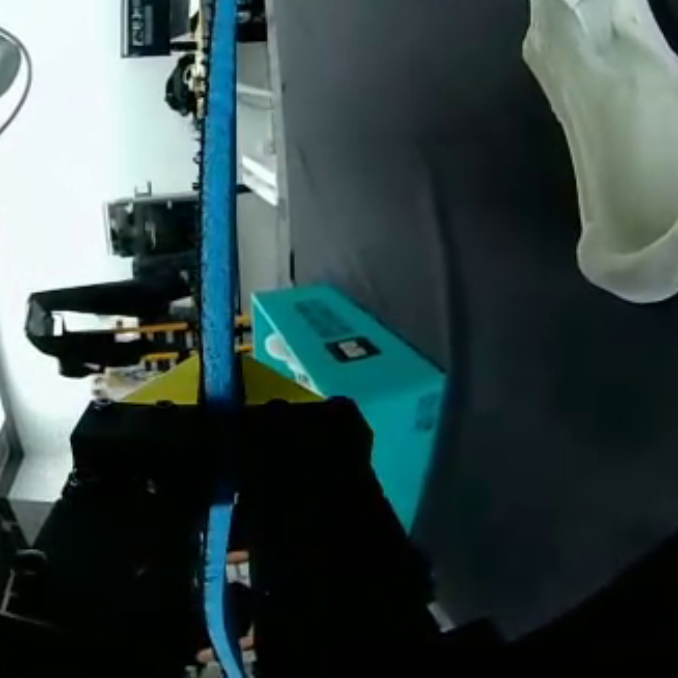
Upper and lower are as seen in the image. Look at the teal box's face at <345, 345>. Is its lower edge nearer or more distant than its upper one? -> Nearer.
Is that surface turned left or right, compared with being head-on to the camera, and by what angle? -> 2° right.
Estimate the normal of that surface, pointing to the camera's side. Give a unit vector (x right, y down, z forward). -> (0.01, -0.90, -0.44)
